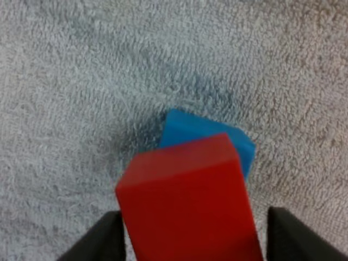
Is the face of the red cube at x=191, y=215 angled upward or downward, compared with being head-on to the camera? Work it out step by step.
Normal (right, down, forward): x=0.00, y=0.21, z=-0.98
Result: Down
